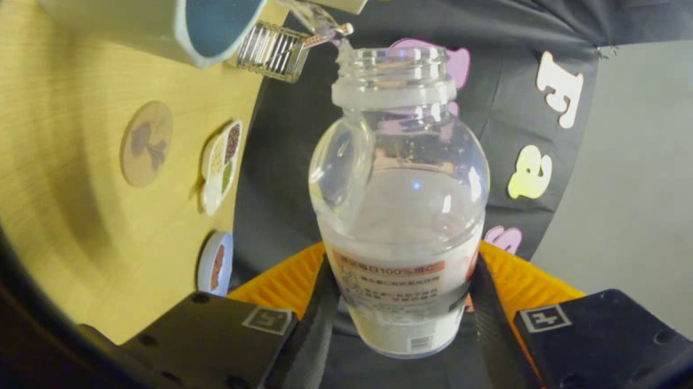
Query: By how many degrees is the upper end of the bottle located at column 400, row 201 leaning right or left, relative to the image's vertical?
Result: 2° left
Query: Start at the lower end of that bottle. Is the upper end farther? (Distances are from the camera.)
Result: nope
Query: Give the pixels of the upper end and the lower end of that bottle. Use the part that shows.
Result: column 395, row 39 and column 408, row 358
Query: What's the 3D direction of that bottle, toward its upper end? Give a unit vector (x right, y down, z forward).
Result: (-0.06, -0.95, -0.31)
